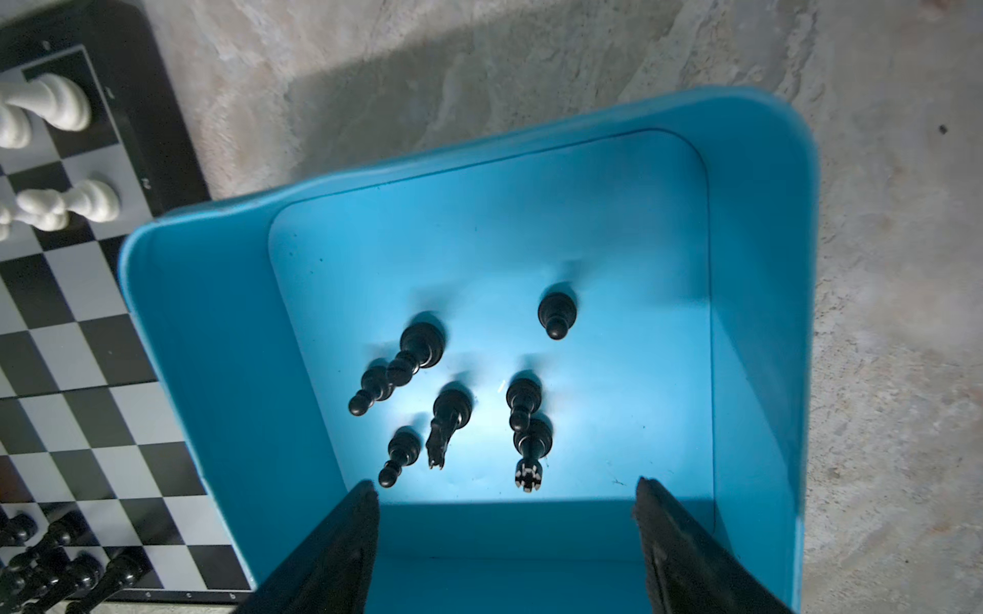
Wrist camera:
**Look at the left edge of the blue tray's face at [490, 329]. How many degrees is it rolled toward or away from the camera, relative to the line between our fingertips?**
Away from the camera by 8 deg.

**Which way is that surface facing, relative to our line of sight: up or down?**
Down.

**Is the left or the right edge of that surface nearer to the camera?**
The right edge.

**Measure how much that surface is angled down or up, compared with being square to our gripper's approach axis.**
Up by 11 deg.

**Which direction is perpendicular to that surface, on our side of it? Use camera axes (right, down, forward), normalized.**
[-0.17, 0.29, -0.94]

